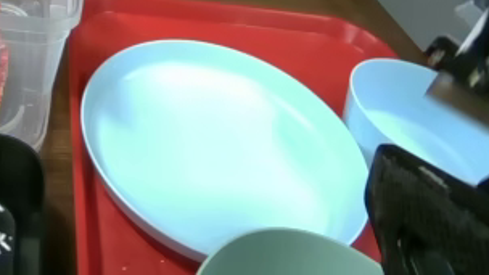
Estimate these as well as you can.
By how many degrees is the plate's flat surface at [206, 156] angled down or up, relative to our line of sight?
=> 43 degrees up
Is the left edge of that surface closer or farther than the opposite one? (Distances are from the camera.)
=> closer
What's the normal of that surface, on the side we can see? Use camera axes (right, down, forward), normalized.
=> (0.33, -0.68, -0.66)
